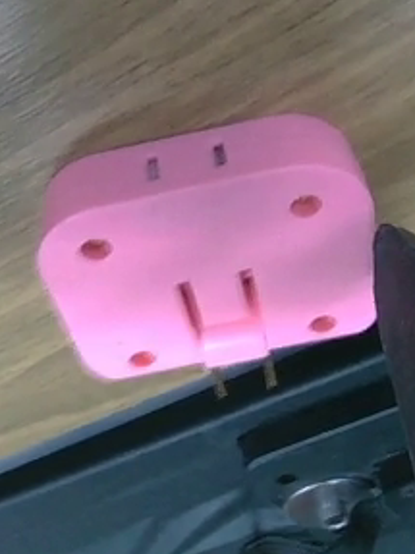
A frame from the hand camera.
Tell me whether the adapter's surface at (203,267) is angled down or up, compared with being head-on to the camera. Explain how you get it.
Normal (right, down, forward): [0.10, 0.71, -0.70]
Result: Down.

